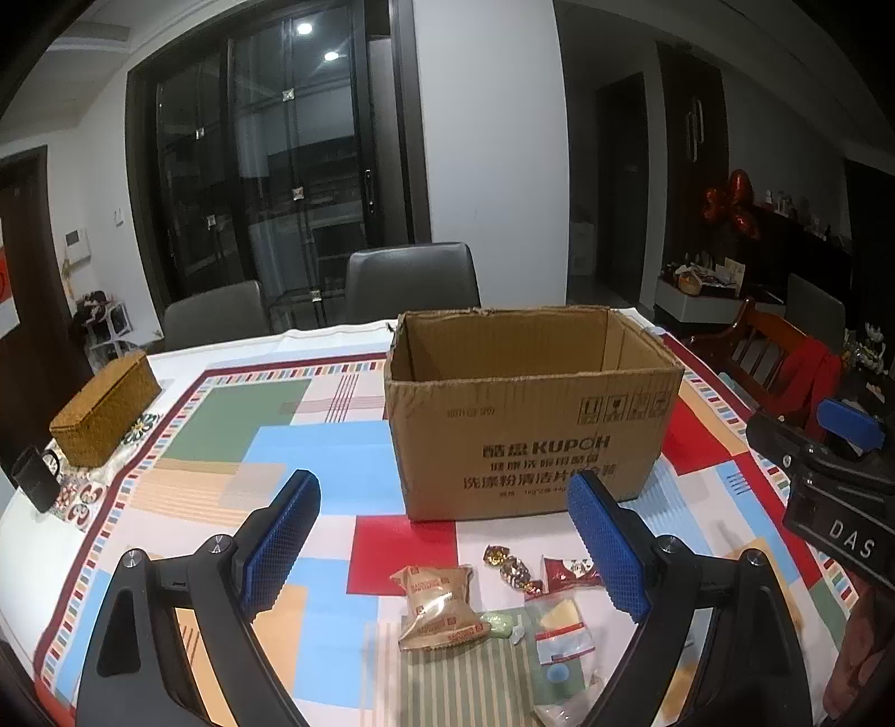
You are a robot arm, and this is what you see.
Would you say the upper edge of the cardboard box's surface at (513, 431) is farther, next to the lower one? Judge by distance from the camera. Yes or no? No
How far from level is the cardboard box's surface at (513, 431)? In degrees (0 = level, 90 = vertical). 88°
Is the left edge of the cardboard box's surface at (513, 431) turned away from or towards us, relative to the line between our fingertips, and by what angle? 1° away
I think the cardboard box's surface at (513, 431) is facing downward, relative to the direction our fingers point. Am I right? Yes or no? Yes
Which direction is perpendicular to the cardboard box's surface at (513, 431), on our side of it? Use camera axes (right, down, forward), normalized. [0.01, 0.47, -0.88]
